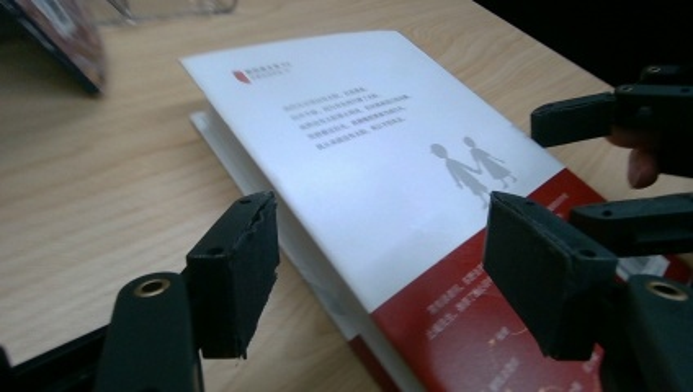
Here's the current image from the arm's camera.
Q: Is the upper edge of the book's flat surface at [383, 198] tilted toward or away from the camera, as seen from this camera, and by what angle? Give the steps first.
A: Normal (right, down, forward): x=0.22, y=-0.61, z=-0.76
Result: 39° away from the camera
